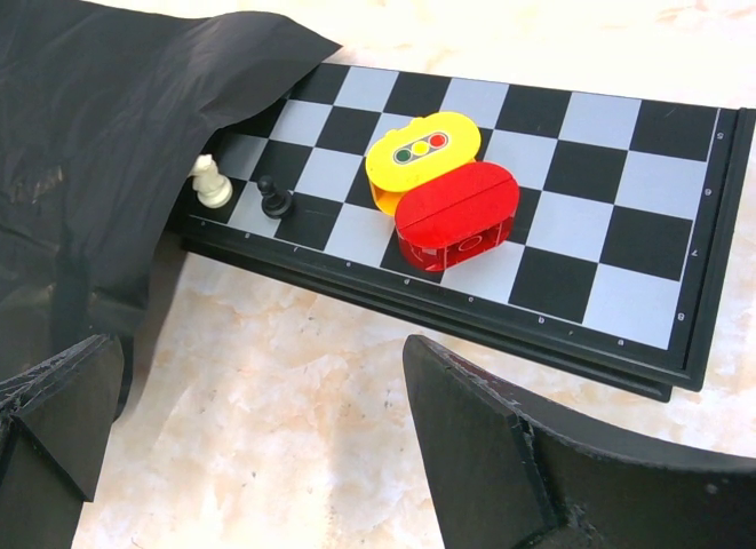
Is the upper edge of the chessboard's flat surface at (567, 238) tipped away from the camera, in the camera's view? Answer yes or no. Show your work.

Normal (right, down, forward): x=-0.11, y=-0.36, z=-0.93
Result: Yes.

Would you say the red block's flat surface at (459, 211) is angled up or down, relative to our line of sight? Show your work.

Normal (right, down, forward): x=-0.09, y=-0.29, z=-0.95
Result: Up.

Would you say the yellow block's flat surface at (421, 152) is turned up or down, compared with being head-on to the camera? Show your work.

Normal (right, down, forward): x=-0.09, y=-0.38, z=-0.92
Result: Up.

